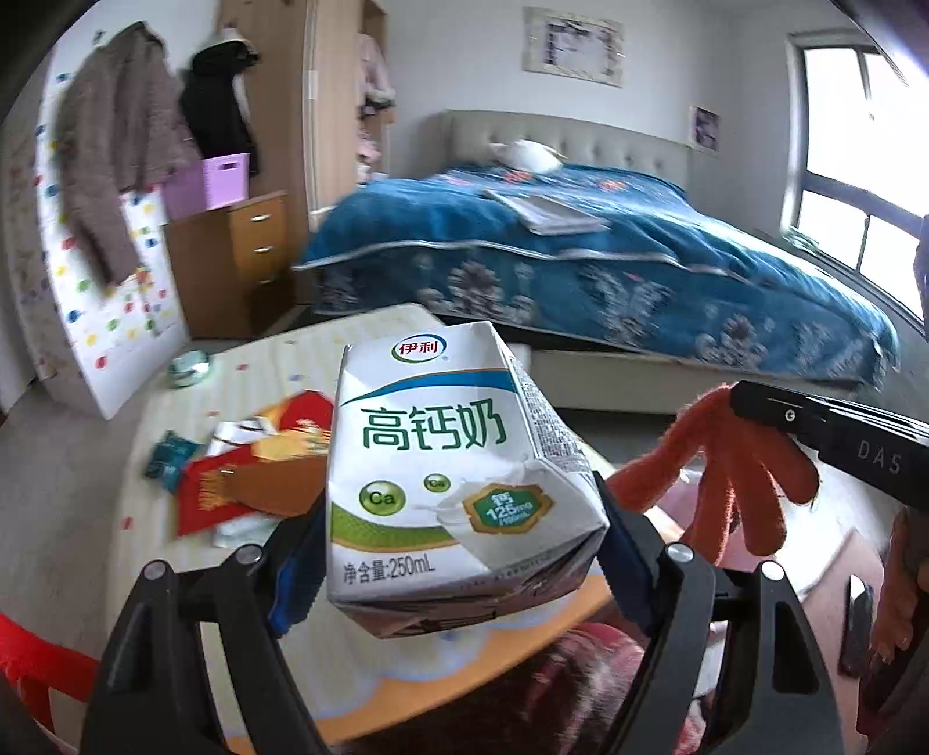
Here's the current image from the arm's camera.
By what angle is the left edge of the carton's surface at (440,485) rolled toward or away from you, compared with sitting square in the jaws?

0 degrees

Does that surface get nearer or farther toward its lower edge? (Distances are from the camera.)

nearer

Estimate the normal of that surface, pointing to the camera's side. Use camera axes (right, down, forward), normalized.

x=0.02, y=-0.74, z=-0.67

